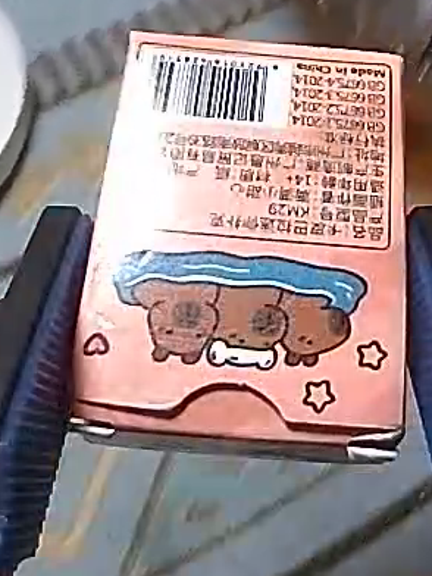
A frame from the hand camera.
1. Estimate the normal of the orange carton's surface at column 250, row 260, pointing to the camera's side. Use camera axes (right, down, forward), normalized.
x=0.01, y=-0.32, z=-0.95
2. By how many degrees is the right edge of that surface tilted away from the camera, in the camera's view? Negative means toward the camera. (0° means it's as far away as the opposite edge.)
3
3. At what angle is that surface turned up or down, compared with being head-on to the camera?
21 degrees up
